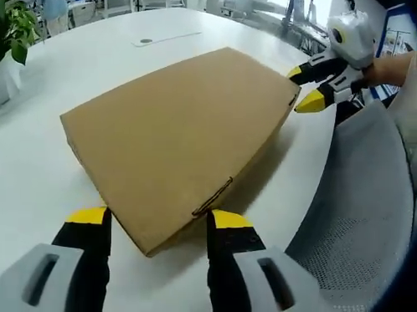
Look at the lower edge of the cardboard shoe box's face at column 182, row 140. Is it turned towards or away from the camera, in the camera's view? towards the camera
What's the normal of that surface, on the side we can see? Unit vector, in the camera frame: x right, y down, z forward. [0.22, -0.54, -0.82]
